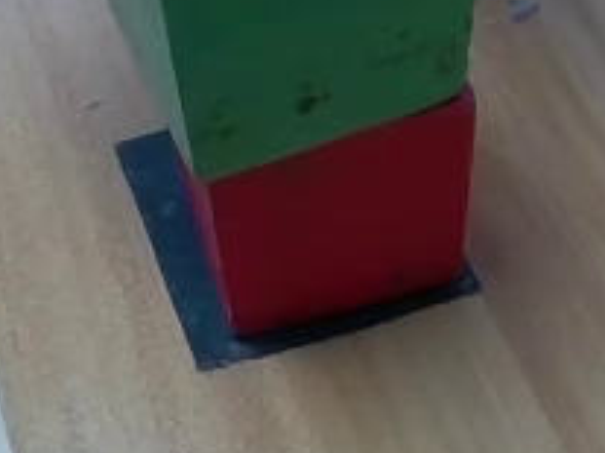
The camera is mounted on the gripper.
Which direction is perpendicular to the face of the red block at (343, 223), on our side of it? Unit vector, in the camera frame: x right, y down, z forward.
(0.26, 0.69, -0.68)
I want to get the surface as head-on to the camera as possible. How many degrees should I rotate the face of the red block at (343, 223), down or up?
Turn it up by 46°.
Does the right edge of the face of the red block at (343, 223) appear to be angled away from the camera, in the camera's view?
Yes.
